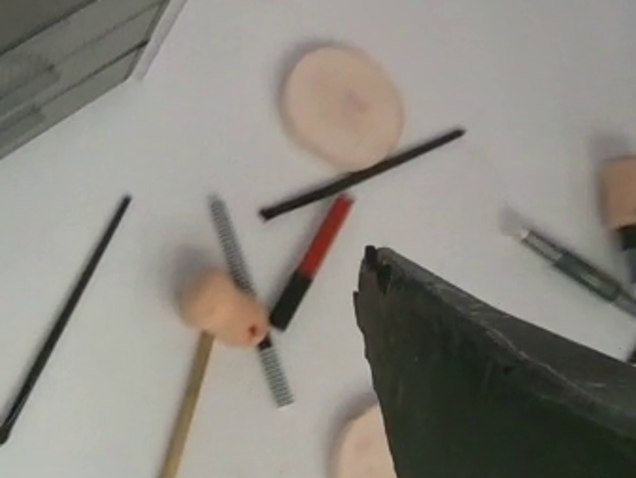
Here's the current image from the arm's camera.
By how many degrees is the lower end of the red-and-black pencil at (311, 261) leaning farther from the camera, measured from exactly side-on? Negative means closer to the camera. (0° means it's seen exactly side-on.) -24
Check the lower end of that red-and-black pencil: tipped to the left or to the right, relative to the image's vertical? To the left.
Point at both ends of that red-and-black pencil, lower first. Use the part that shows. (275, 326) and (346, 195)
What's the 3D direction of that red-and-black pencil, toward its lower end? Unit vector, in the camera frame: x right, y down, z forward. (-0.43, 0.79, -0.43)
